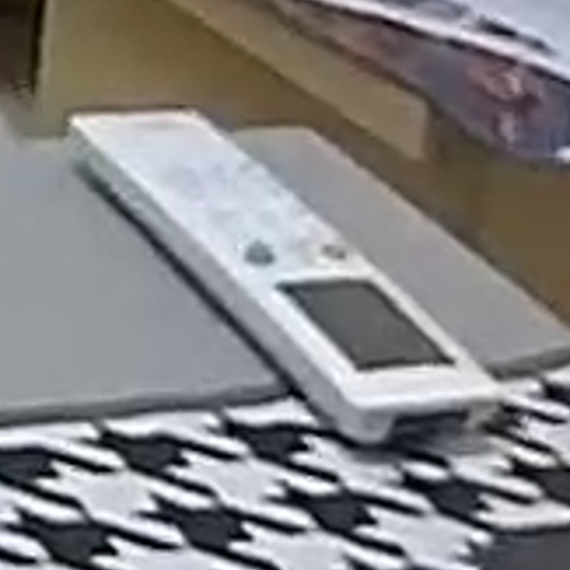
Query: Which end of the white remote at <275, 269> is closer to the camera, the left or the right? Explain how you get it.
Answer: Ends: left <85, 98>; right <458, 446>
Axis, right to left (right, down, forward): x=-0.49, y=-0.42, z=0.77
Result: the right end
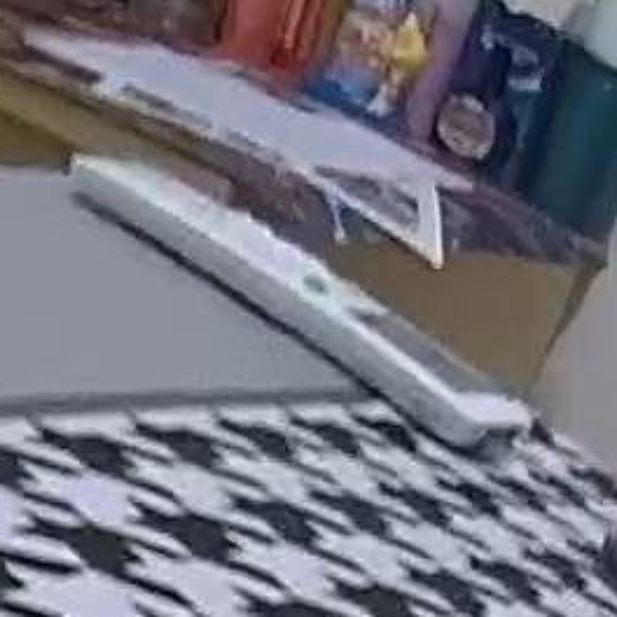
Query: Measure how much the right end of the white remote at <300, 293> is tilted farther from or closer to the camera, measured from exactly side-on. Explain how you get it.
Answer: Ends: right <513, 447>; left <75, 156>
Axis, left to right (right, down, forward): x=0.73, y=0.46, z=-0.50
Result: 31 degrees closer to the camera
